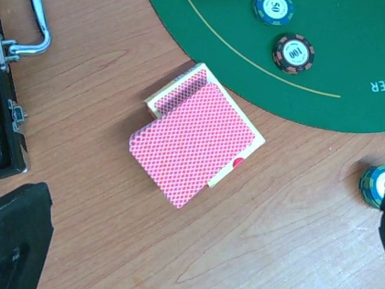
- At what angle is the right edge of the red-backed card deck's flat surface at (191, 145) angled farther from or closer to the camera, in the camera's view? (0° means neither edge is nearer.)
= 7° farther.
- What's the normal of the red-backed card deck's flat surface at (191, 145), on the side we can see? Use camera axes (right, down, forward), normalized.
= [0.12, -0.10, -0.99]
